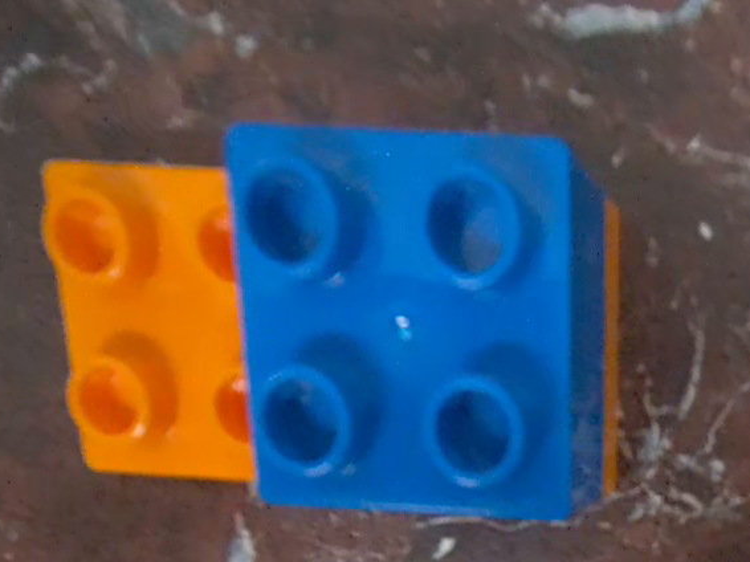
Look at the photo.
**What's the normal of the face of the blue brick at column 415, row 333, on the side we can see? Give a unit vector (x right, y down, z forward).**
(-0.36, -0.10, -0.93)

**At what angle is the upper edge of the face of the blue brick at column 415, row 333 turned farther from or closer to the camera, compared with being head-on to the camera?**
4° farther

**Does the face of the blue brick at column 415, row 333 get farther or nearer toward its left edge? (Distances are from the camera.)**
Farther

